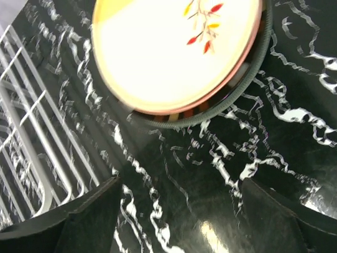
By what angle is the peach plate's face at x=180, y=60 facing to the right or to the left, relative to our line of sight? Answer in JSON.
{"direction": "left", "degrees": 32}
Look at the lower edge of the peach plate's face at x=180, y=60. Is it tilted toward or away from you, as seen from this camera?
Toward
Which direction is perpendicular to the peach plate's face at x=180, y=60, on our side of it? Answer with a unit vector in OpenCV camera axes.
x=-0.53, y=-0.14, z=-0.84
